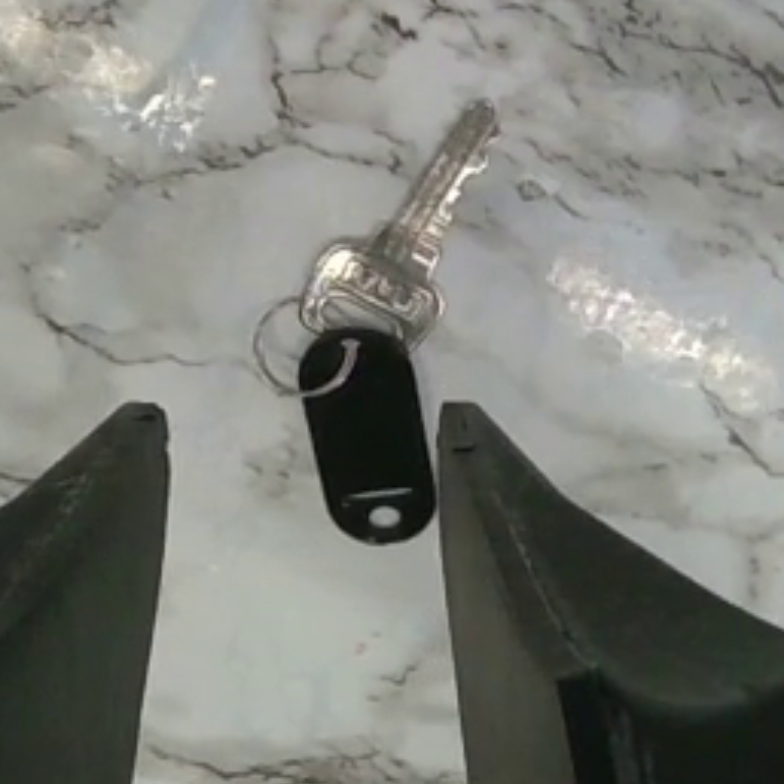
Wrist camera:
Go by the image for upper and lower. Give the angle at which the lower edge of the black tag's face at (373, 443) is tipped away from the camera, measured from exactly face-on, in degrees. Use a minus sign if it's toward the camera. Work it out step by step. Normal (right, down, forward): (-0.05, 0.51, -0.86)
Result: 33
